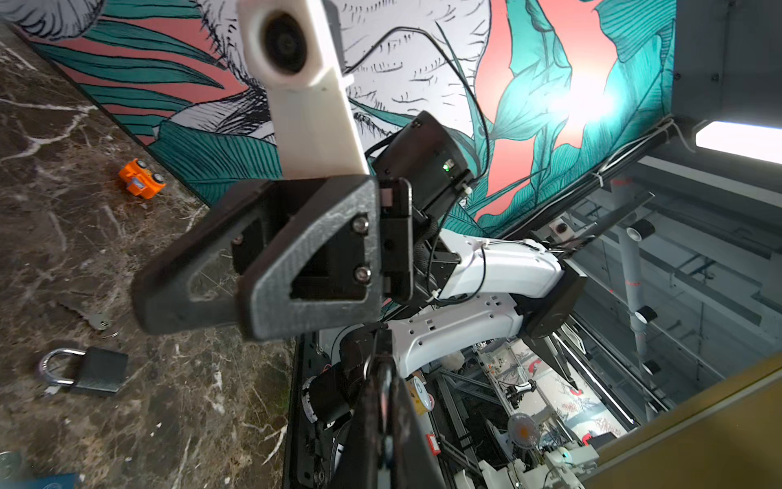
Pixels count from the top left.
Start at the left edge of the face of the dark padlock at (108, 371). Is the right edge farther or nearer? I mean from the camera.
Farther
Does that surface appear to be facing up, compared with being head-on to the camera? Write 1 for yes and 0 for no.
1
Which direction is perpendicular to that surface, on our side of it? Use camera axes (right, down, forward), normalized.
[0.81, -0.57, -0.16]
